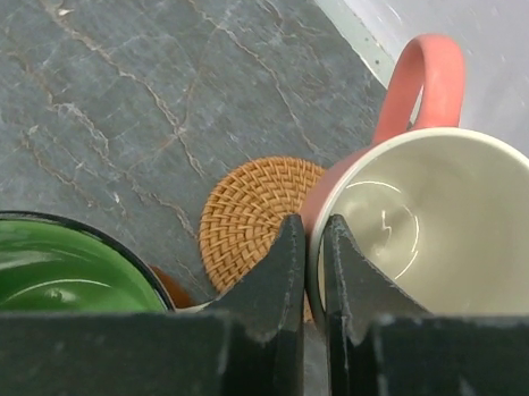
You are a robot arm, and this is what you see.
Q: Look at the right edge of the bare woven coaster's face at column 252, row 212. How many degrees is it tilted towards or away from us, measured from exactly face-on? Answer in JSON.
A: {"direction": "away", "degrees": 8}
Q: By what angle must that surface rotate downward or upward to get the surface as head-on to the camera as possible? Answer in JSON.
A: {"turn": "down", "degrees": 15}
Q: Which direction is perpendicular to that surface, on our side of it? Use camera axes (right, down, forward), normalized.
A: x=0.15, y=-0.29, z=-0.94
